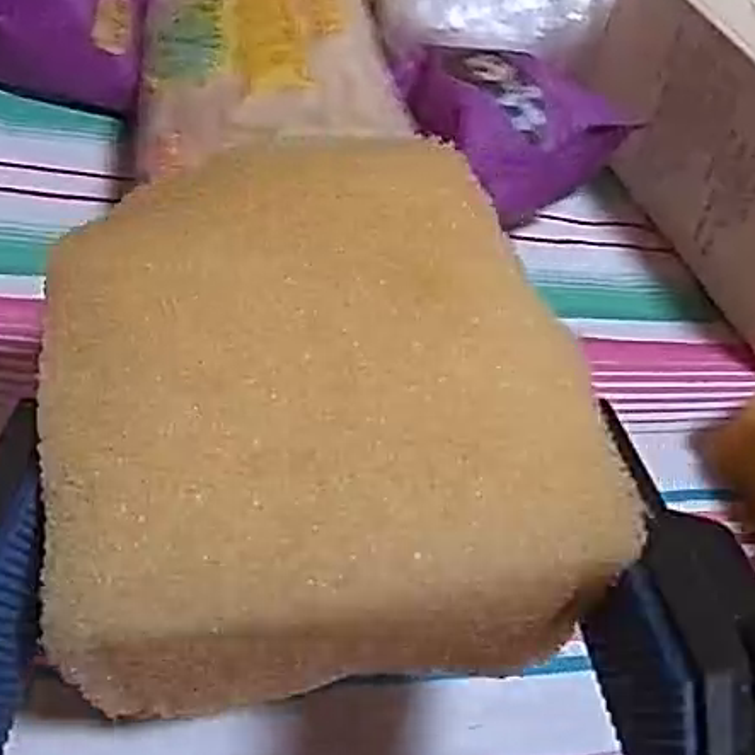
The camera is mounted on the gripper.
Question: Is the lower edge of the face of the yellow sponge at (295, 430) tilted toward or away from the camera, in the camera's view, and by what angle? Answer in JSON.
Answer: {"direction": "toward", "degrees": 35}

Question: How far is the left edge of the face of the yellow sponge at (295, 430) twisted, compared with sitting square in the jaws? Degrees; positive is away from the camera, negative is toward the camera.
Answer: 6

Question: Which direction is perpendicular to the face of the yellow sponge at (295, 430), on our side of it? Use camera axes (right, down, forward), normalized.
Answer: x=-0.06, y=-0.61, z=-0.79

